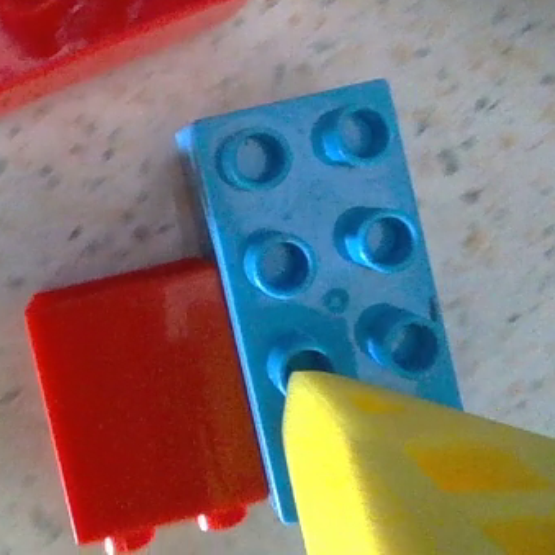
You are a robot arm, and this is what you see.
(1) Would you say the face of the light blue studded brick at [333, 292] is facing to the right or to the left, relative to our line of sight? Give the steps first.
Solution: Normal (right, down, forward): (0.23, 0.12, -0.96)
Result: to the right
